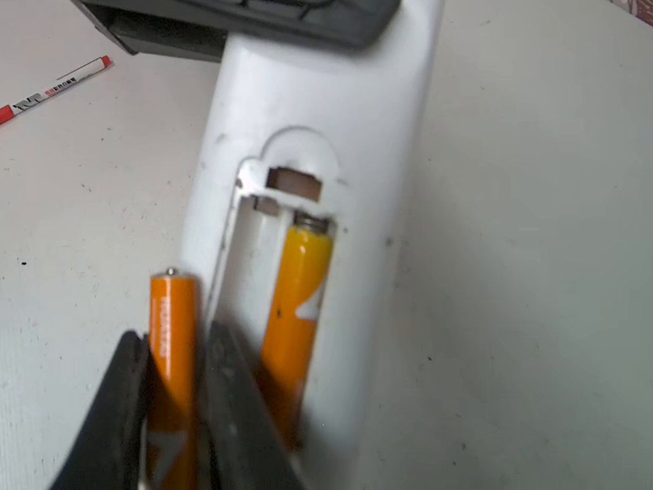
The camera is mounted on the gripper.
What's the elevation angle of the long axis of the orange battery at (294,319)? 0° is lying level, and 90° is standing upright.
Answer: 32 degrees
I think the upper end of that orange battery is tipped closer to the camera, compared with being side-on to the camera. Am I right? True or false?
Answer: true
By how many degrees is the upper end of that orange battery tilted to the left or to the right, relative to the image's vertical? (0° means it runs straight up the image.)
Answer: 10 degrees right
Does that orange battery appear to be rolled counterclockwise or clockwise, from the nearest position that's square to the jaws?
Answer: CW
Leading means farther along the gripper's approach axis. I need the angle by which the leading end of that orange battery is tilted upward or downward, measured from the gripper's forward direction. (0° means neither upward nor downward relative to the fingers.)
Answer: 56 degrees up
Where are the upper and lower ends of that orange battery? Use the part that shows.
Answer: (313,215) and (272,441)
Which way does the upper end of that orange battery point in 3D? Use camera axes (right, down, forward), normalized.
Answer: x=0.22, y=-0.97, z=-0.07
